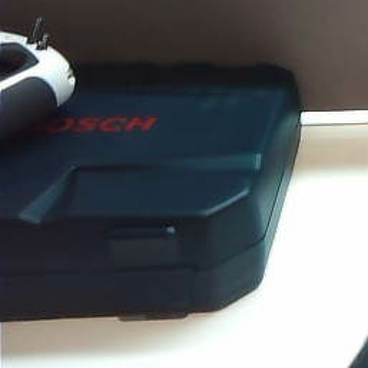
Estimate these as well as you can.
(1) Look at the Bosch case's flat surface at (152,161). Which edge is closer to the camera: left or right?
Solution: Right
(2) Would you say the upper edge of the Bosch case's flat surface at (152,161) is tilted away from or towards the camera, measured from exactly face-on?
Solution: Away
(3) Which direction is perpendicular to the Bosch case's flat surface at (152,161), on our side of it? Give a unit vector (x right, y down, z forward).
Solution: x=-0.15, y=-0.84, z=-0.52
